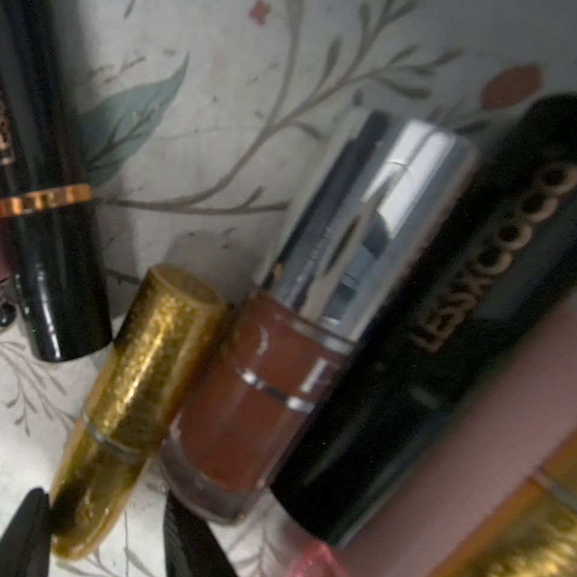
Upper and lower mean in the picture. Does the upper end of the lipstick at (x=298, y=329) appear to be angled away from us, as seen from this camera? No.
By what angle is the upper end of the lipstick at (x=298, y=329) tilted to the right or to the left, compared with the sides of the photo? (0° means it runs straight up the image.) Right by 30 degrees.
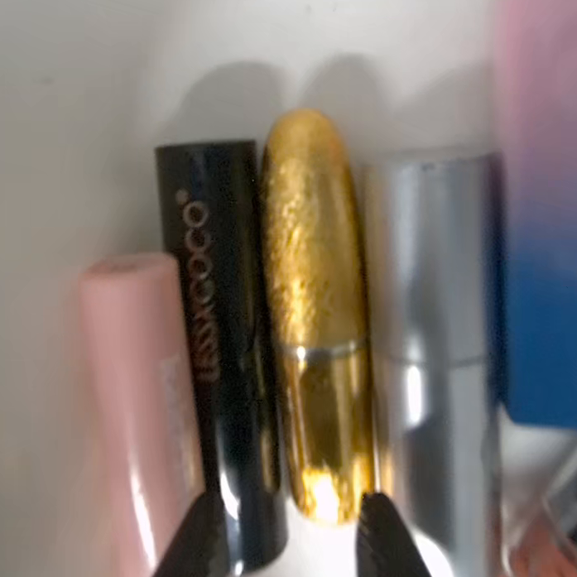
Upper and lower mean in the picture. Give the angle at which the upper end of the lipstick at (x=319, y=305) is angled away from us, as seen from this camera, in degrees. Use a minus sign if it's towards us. -16
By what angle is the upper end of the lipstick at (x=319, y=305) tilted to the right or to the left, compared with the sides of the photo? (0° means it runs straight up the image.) Left by 6 degrees.
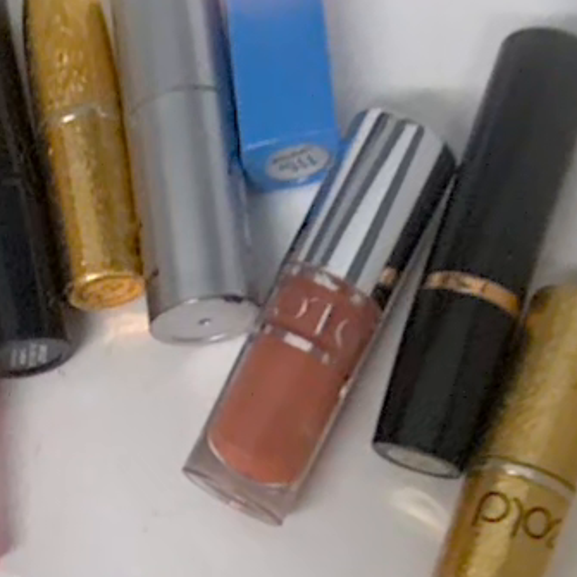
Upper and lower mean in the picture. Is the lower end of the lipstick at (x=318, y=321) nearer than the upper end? Yes.
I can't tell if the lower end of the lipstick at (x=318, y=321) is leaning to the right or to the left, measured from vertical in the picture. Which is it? Left.
